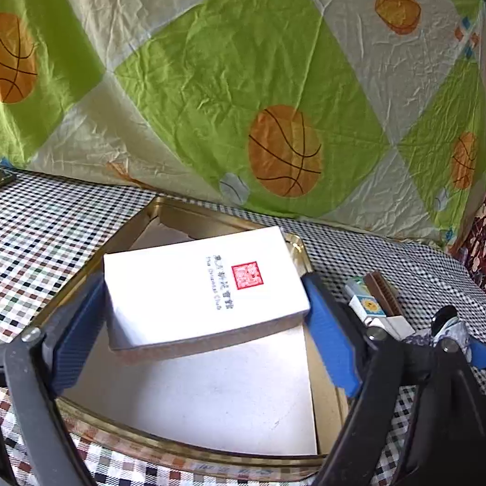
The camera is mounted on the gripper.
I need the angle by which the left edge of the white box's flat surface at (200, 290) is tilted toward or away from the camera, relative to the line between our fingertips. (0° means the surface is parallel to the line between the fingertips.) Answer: 3° away
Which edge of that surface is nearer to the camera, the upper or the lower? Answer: Lower
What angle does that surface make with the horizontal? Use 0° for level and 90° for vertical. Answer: 37°
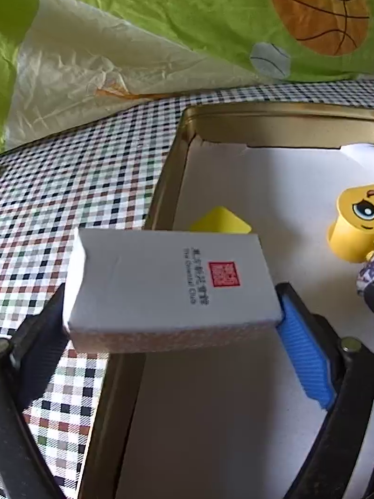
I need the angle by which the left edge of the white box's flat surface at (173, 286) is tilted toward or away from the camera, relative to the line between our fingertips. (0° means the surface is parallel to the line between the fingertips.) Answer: 10° toward
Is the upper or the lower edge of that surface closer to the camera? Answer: Lower
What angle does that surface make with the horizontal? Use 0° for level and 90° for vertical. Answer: 22°
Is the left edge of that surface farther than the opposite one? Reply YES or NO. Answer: NO
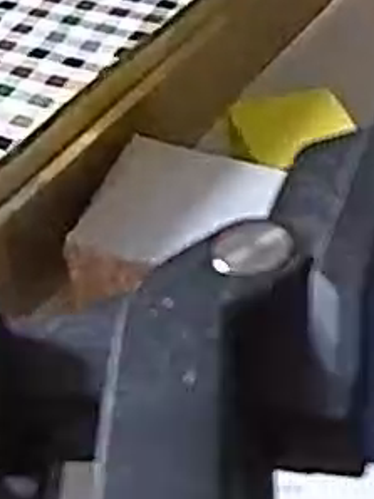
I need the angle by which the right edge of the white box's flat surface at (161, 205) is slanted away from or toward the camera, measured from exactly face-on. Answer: 9° toward
